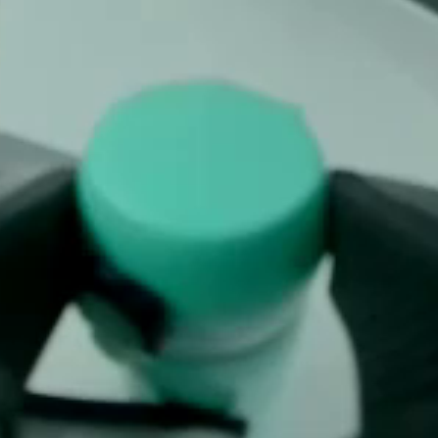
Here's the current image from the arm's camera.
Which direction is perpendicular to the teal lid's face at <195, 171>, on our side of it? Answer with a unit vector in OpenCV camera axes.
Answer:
[0.04, -0.54, -0.84]
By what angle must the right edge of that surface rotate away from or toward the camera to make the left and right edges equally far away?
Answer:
Turn it 1° toward the camera.
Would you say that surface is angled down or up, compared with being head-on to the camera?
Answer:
Up.
